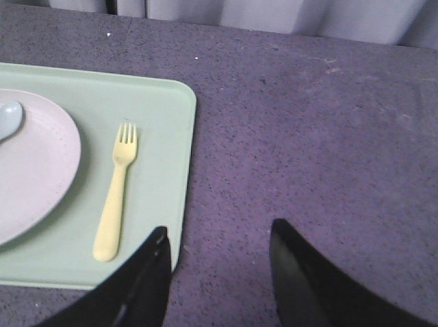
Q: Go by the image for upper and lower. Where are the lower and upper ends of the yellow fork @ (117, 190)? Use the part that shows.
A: (102, 261) and (130, 123)
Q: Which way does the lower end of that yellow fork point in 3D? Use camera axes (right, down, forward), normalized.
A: [0.01, 0.83, -0.56]
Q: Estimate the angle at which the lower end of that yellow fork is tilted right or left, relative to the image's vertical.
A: Left by 11°
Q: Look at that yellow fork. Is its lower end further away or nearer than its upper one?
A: Nearer
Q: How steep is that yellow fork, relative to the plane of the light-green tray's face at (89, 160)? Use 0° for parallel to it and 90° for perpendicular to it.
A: 2°
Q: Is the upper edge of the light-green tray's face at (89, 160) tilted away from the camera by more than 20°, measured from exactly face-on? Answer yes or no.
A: Yes
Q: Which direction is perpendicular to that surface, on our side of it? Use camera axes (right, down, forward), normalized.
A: [0.08, -0.53, -0.84]
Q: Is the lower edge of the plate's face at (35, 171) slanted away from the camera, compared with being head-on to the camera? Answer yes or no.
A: No
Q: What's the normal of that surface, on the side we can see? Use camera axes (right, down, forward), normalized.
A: [0.08, -0.53, -0.84]
